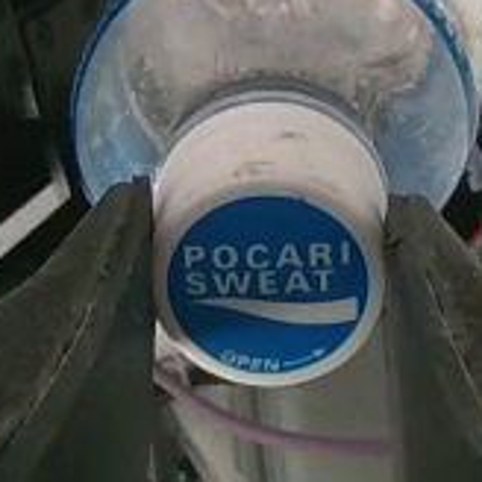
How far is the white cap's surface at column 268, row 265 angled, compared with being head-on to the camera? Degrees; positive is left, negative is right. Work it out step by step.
Normal (right, down, forward): (-0.03, 0.39, -0.92)
Result: 0

